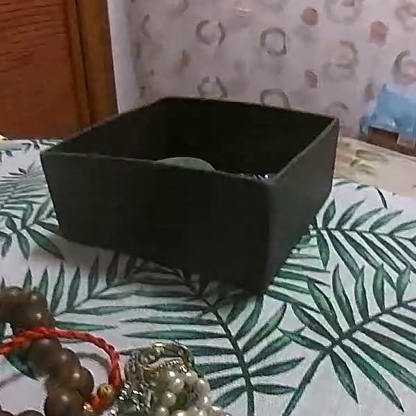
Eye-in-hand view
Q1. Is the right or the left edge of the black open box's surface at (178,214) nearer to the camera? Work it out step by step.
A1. Normal (right, down, forward): [-0.46, 0.43, -0.78]
Result: the right edge

